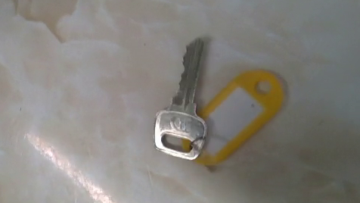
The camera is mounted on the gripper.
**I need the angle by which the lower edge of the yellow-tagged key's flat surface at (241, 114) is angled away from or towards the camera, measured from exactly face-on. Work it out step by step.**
Normal (right, down, forward): (-0.16, 0.01, -0.99)
Result: 3 degrees away from the camera

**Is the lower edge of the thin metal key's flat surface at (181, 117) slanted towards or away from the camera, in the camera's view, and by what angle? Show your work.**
Normal (right, down, forward): (-0.15, -0.01, -0.99)
Result: 3 degrees away from the camera

